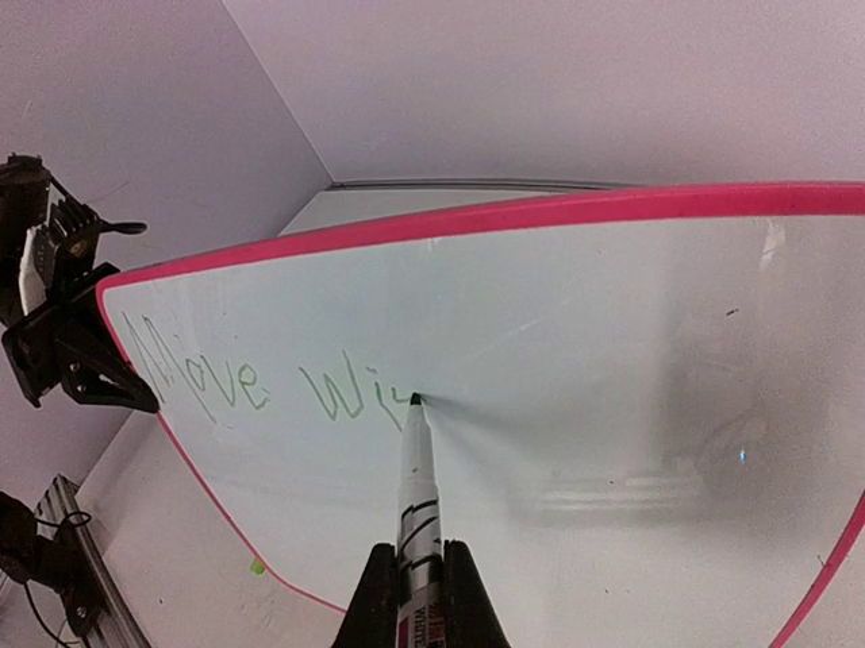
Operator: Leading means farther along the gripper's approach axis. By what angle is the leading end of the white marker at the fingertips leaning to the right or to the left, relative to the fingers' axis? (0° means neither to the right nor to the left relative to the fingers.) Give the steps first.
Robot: Ends: upper (x=417, y=393); lower (x=422, y=647)
Axis, lower to upper (right, down, forward): (-0.04, -0.36, 0.93)
Fingers: (-0.02, -0.44, 0.90)
Result: Left by 1°
